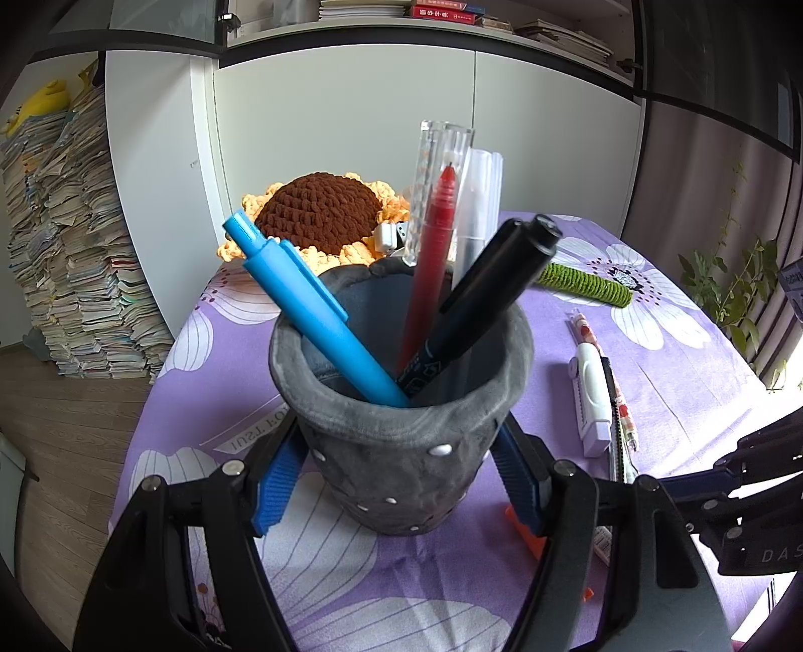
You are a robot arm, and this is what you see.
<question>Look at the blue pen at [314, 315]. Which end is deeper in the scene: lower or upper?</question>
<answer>the lower end</answer>
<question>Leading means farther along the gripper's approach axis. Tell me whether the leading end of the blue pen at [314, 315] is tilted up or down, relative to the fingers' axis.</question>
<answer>down</answer>
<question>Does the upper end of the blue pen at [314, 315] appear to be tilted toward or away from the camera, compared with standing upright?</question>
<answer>away from the camera</answer>
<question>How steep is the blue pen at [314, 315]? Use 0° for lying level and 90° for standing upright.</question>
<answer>61°</answer>
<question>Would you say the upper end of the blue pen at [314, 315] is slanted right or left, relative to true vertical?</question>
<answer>left</answer>
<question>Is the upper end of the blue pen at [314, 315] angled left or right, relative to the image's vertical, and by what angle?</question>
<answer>40° left</answer>
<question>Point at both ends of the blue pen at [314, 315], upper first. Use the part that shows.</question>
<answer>[234, 213] and [401, 413]</answer>
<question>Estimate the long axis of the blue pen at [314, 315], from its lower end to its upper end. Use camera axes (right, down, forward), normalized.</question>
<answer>[-0.48, -0.70, -0.52]</answer>
